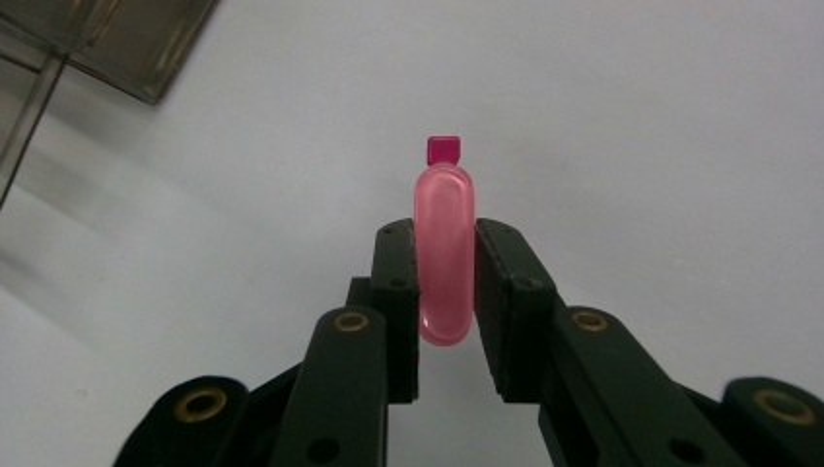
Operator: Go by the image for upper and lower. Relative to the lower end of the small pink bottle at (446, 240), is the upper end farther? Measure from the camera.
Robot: no
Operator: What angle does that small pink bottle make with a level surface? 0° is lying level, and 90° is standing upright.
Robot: 16 degrees
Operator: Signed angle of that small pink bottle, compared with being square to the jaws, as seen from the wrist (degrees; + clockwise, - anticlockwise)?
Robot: -3
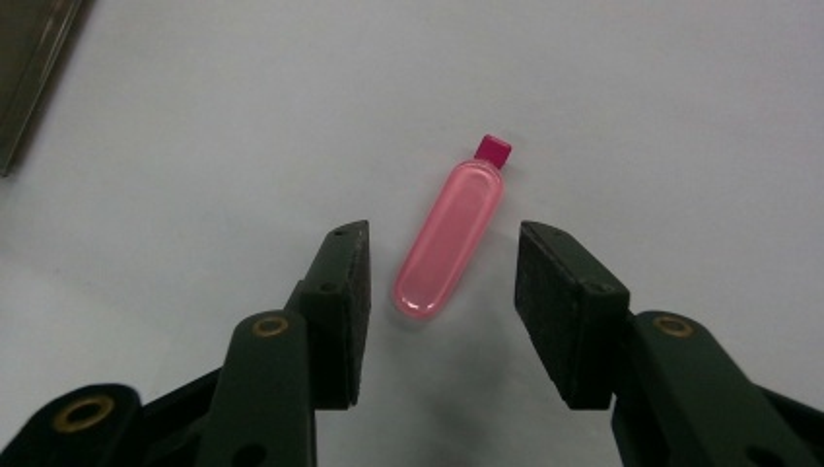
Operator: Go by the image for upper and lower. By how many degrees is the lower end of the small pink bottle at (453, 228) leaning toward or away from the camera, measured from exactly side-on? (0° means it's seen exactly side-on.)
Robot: 4 degrees away from the camera
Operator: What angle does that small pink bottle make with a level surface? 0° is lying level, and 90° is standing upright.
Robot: 9 degrees
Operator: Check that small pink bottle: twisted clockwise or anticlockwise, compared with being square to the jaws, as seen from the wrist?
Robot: clockwise
